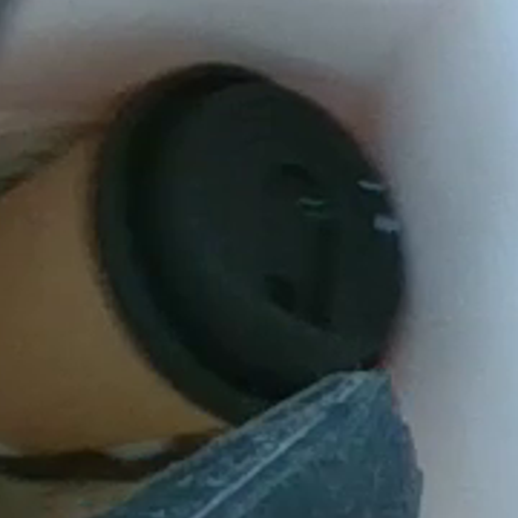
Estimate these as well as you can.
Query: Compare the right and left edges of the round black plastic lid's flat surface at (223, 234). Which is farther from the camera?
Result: right
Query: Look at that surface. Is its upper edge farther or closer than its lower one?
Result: farther
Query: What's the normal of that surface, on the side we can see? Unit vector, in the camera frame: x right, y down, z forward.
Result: (0.60, -0.32, -0.73)
